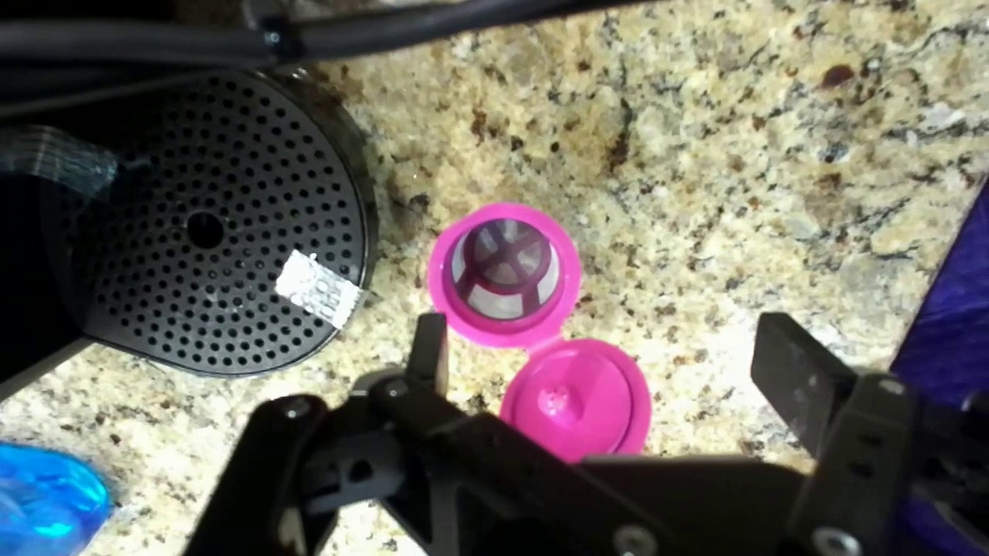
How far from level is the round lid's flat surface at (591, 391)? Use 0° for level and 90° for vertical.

56°.

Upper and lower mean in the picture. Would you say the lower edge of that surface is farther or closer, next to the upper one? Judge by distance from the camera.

Closer.

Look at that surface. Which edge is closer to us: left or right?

The right edge.

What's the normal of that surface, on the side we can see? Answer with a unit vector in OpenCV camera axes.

[-0.41, -0.55, -0.73]

